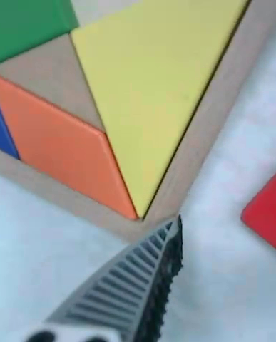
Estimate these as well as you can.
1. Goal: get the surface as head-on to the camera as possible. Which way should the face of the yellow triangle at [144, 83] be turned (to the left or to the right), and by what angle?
Turn it to the right by 18°
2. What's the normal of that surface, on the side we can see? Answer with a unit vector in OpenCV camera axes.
[-0.32, 0.23, -0.92]
